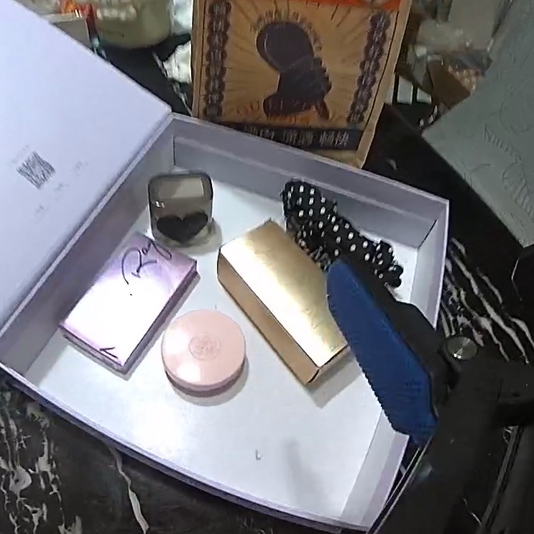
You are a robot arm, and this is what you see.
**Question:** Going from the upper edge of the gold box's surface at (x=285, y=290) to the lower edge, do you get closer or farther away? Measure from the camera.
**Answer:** Closer.

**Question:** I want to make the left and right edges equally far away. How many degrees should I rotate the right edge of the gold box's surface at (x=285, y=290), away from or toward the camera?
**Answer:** Turn it 9° toward the camera.

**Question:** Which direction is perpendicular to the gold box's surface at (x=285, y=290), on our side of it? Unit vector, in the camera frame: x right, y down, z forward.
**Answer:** (0.10, -0.48, -0.87)

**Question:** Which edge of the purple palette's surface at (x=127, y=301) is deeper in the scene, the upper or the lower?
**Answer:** Upper.

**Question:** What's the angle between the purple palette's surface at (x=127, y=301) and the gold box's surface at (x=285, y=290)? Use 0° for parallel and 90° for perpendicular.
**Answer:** 4°.

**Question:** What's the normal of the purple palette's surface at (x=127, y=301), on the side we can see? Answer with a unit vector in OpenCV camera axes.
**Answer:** (0.17, -0.48, -0.86)

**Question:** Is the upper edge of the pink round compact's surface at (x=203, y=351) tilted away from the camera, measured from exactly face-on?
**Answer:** Yes.

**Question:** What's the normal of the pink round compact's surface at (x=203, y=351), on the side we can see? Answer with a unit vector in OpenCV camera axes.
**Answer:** (0.16, -0.47, -0.87)

